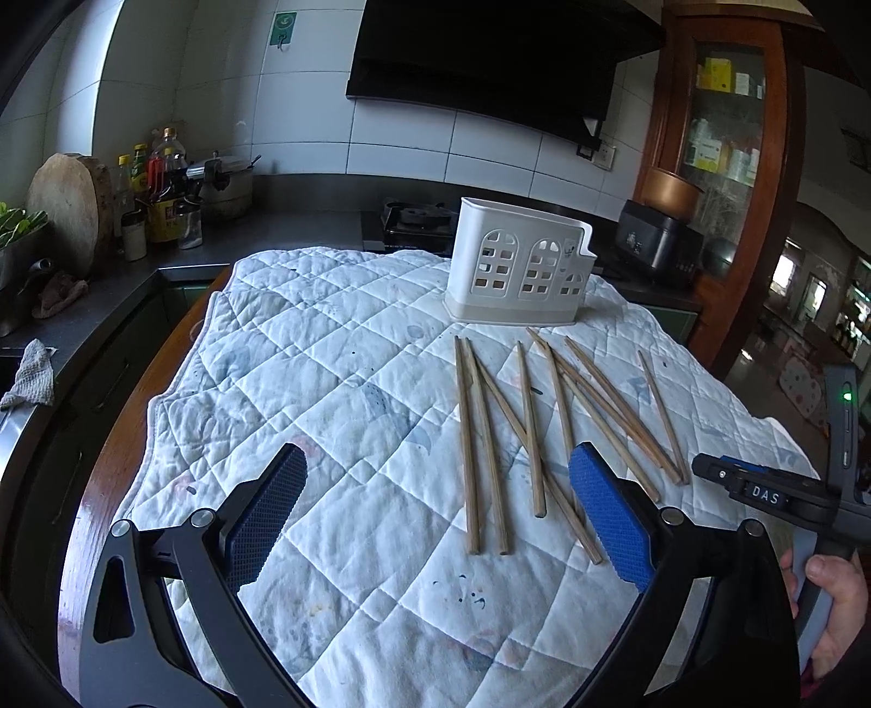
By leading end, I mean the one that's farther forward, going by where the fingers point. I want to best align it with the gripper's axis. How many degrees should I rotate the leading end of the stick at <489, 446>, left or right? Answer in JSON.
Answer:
{"turn": "right", "degrees": 2}
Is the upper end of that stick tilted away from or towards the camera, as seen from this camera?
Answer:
Away
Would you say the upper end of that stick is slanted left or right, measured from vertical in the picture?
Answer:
Left
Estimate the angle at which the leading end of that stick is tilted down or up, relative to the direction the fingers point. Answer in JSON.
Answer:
{"direction": "up", "degrees": 19}
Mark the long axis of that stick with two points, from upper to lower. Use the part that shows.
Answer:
<467, 338> and <507, 554>
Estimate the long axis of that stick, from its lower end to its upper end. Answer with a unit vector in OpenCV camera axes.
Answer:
x=-0.03, y=-0.56, z=0.82
